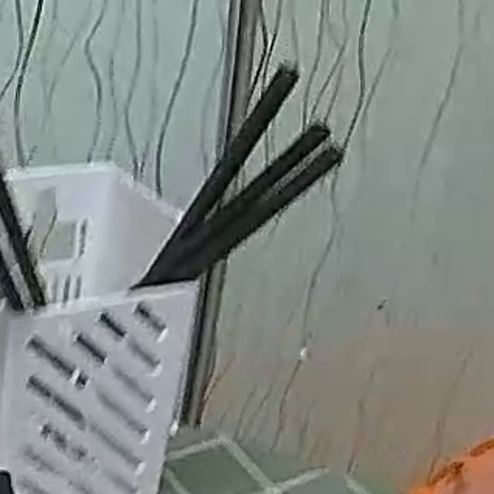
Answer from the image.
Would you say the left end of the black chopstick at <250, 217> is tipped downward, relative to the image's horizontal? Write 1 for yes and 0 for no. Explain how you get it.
Ends: left <158, 288>; right <340, 146>
Result: 1
